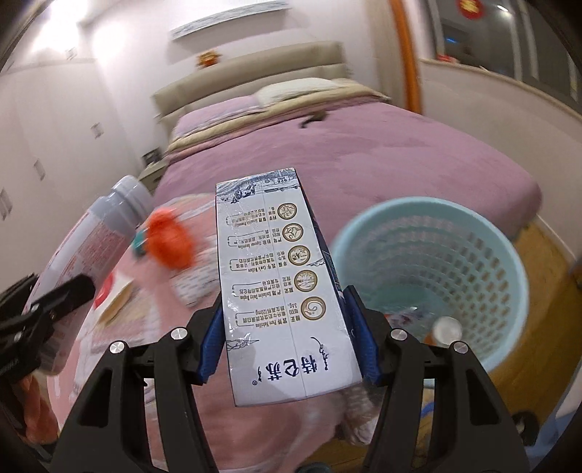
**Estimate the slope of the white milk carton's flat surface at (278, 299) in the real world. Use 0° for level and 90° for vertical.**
17°.

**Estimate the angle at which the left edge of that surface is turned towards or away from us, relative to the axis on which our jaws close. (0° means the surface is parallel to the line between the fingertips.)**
2° away.

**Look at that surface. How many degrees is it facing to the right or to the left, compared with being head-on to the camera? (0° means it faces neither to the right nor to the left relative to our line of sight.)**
5° left.

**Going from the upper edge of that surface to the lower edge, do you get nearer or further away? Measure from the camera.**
Nearer.

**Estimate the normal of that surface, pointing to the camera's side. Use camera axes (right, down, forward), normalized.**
x=-0.03, y=-0.55, z=-0.83

